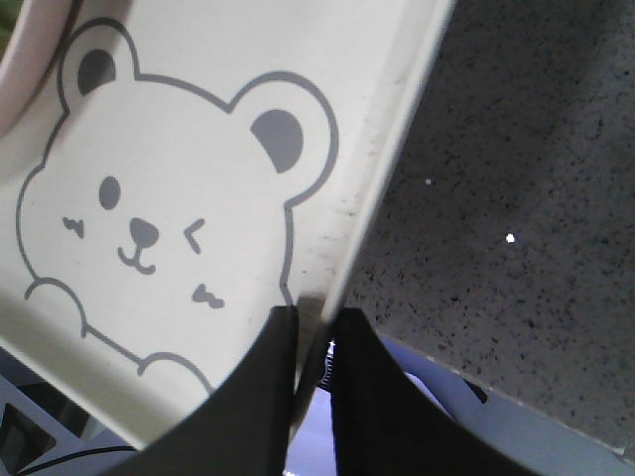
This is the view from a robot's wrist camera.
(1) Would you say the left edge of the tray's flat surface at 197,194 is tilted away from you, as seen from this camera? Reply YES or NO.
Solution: YES
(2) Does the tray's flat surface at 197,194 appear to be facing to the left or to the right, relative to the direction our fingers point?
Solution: left
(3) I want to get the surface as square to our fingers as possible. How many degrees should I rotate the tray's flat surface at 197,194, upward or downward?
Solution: turn it 19 deg down
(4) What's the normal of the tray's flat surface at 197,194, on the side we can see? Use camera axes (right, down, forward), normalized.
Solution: x=-0.38, y=0.06, z=-0.93
